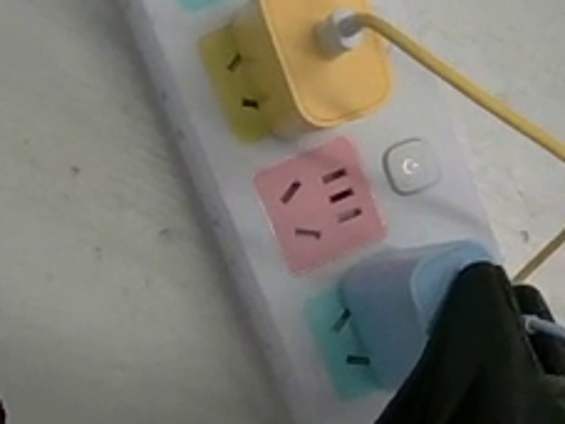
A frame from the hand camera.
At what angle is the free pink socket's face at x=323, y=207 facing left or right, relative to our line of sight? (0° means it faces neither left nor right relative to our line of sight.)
Right by 11 deg.

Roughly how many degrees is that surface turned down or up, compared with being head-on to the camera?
Up by 1 deg.

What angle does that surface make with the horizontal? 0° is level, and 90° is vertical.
3 deg.

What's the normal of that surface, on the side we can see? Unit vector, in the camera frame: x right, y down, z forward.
[0.15, -0.02, -0.99]

